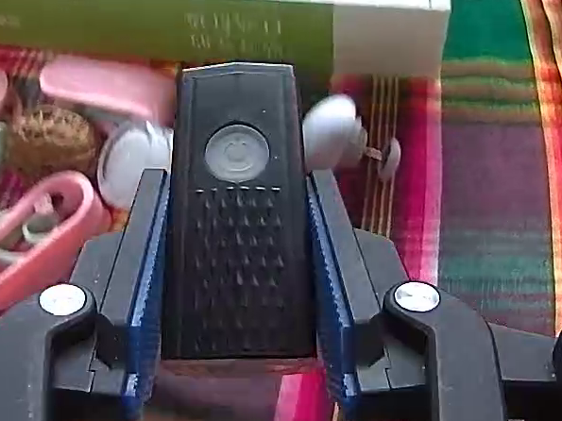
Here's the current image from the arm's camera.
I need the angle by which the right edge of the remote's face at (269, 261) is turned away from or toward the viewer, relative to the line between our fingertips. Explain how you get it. Normal (right, down, forward): x=-0.07, y=-0.38, z=-0.92
Line between the fingertips: x=1.00, y=-0.01, z=0.09
Result: 9 deg toward the viewer
